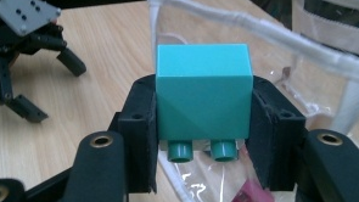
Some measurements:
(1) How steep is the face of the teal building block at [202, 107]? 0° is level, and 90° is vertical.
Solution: 60 deg
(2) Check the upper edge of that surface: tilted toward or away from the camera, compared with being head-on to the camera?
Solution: toward the camera
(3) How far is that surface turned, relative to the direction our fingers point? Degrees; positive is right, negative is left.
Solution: 0
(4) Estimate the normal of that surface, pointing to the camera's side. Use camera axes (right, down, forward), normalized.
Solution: (0.00, 0.28, -0.96)
